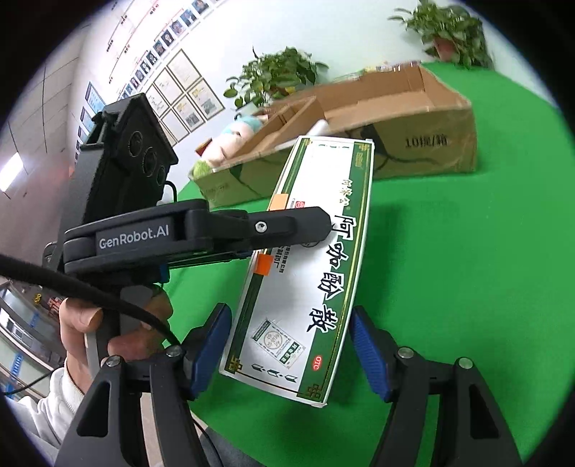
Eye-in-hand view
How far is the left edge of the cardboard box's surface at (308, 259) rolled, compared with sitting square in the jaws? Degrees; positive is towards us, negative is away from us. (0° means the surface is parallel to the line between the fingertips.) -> -11
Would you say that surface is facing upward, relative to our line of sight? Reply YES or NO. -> YES
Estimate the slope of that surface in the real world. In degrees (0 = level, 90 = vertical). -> 24°
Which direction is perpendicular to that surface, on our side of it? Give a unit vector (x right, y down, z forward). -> x=-0.20, y=-0.43, z=-0.88
